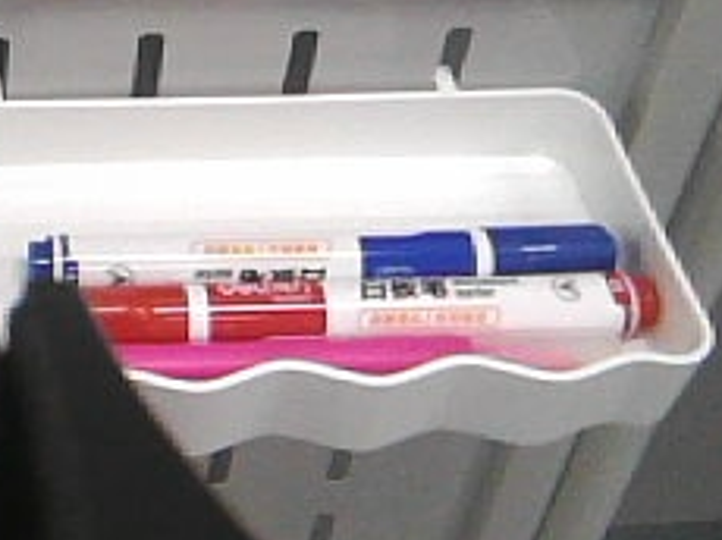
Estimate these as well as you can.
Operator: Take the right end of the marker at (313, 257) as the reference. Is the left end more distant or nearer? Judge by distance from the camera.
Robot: Nearer
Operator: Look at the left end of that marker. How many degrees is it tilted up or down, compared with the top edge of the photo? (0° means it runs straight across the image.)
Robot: 1° down
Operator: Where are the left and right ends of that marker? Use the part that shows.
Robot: (29, 264) and (620, 250)
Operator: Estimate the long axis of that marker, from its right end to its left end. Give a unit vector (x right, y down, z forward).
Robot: [-0.96, 0.05, -0.28]
